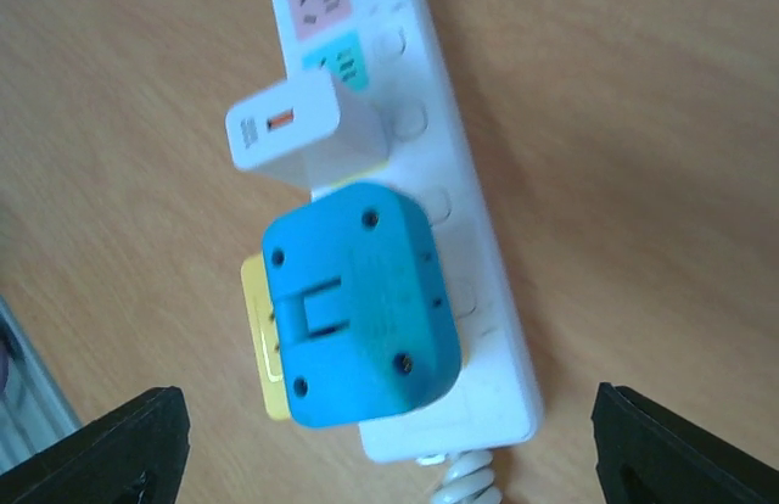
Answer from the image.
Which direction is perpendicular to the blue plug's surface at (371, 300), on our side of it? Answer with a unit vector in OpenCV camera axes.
x=-0.51, y=-0.07, z=-0.86
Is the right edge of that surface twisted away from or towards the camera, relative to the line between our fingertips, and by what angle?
towards the camera by 30°
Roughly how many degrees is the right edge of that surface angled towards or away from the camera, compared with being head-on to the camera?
towards the camera by 33°
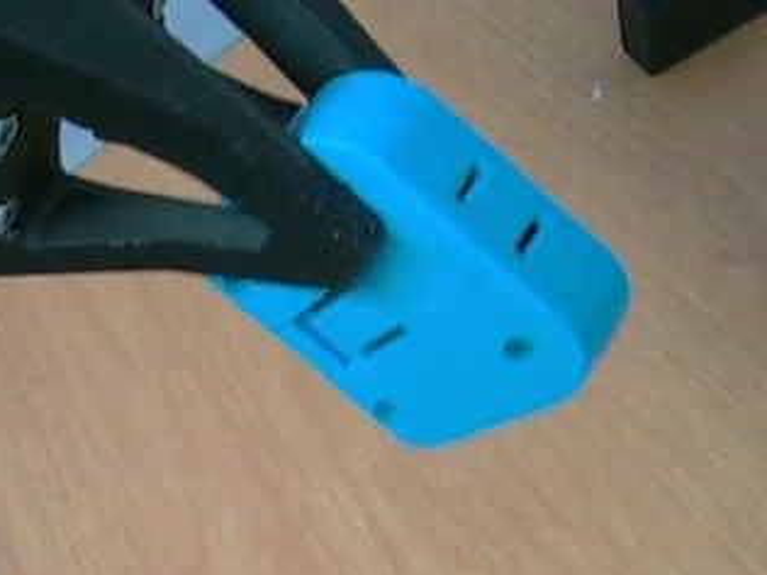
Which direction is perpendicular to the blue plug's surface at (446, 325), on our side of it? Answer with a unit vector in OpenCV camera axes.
x=-0.36, y=0.64, z=-0.68
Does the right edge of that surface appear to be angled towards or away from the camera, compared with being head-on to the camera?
towards the camera
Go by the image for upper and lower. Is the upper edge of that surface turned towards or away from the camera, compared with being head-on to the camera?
towards the camera
